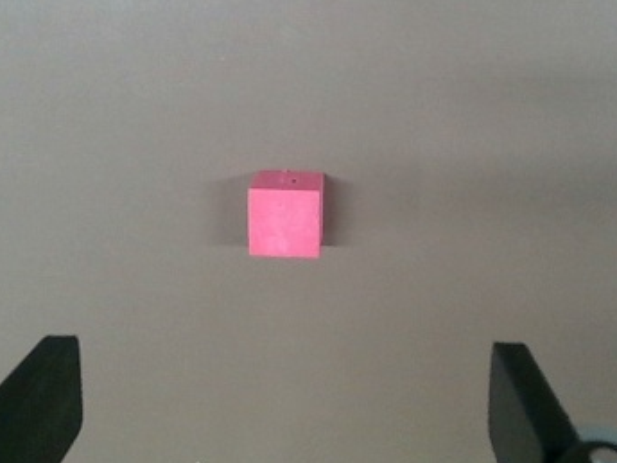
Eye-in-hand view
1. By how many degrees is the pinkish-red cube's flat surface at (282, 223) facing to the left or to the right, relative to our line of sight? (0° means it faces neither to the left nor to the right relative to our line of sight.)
8 degrees to the left
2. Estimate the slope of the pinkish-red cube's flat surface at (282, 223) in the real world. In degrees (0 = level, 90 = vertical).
2 degrees
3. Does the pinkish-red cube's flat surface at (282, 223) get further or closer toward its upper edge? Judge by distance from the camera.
closer
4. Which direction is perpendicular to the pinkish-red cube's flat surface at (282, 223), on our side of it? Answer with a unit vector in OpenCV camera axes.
[-0.09, 0.34, -0.94]
